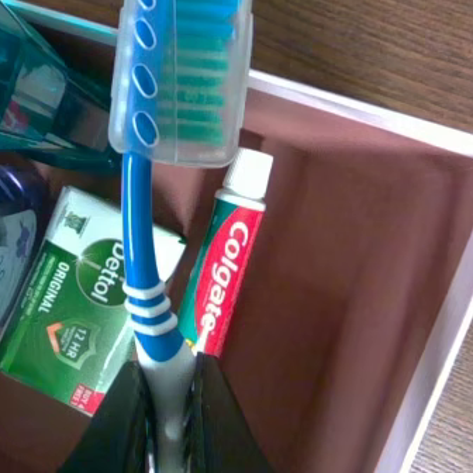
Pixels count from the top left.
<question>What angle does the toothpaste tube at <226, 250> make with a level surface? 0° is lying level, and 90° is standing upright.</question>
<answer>3 degrees</answer>
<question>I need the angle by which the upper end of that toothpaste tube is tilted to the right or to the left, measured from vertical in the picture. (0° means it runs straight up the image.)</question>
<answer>to the right by 18 degrees</answer>
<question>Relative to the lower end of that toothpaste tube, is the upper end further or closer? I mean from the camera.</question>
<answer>closer</answer>
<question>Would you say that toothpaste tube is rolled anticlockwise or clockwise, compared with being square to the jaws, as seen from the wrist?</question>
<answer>clockwise</answer>
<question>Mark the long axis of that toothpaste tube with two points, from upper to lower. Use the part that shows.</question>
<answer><258, 151> and <193, 350></answer>
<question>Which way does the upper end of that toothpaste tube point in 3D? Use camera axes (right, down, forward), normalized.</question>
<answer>(0.31, -0.95, -0.10)</answer>
